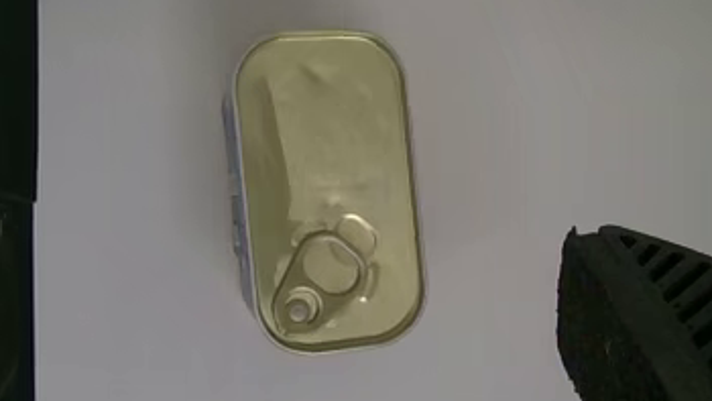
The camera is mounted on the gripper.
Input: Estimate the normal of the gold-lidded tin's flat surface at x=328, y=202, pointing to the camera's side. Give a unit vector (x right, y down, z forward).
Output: (0.23, -0.01, -0.97)
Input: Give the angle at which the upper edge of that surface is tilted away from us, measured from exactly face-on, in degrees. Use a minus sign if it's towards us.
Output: 0
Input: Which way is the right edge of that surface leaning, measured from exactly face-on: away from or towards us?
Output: Away from us.
